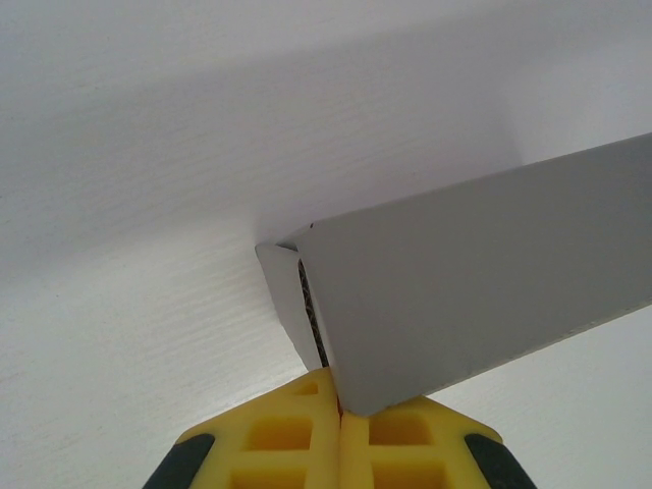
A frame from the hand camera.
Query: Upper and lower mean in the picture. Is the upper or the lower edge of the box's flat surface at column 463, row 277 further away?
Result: Upper.
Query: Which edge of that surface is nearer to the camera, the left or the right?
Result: Left.
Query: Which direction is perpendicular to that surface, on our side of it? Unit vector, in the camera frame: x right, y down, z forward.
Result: x=0.16, y=-0.40, z=-0.90
